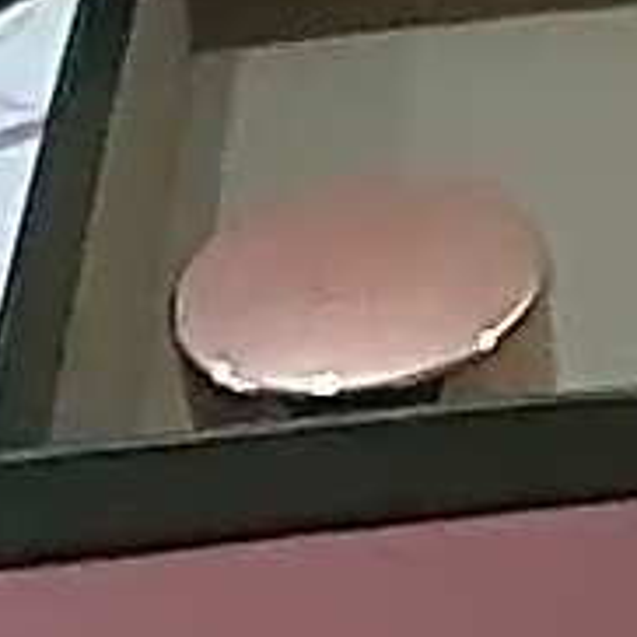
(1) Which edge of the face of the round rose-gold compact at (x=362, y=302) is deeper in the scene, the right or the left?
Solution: left
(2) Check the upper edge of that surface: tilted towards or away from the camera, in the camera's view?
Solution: away
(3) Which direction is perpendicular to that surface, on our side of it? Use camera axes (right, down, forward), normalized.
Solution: [-0.15, -0.81, -0.57]
